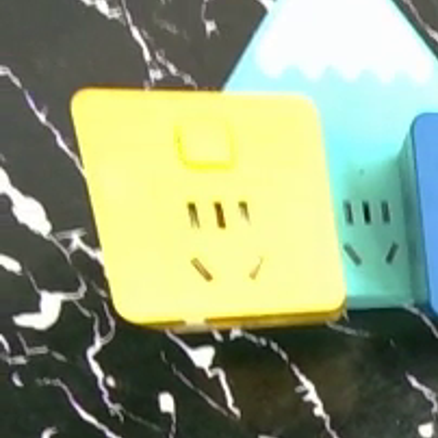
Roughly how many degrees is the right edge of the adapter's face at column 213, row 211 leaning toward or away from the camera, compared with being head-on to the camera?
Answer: 6 degrees toward
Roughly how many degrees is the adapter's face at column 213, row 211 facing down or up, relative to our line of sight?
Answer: 9 degrees up
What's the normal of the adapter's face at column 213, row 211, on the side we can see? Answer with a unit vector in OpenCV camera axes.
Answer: (-0.10, -0.15, -0.98)
